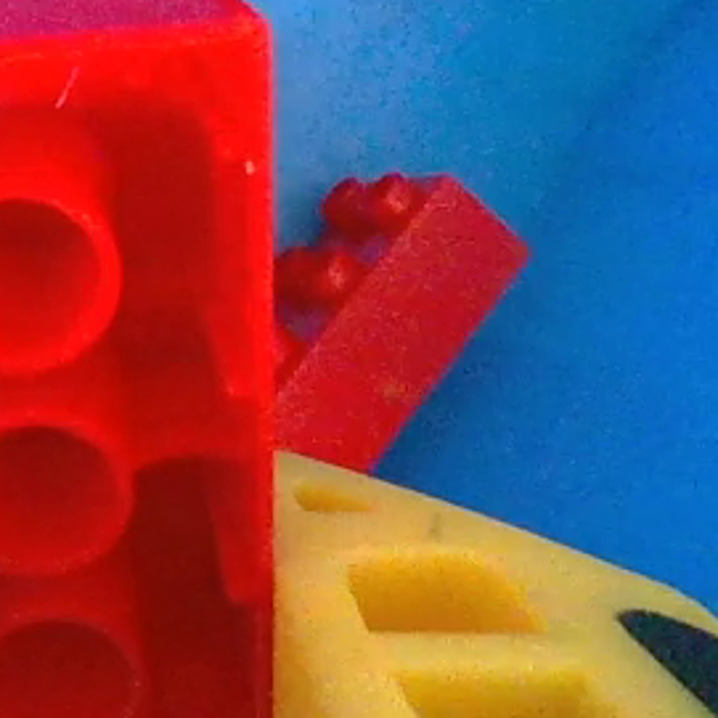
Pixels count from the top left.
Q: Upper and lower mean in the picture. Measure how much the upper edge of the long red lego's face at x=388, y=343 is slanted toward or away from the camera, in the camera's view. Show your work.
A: Normal (right, down, forward): x=0.41, y=0.10, z=-0.90
Result: Toward by 5°.
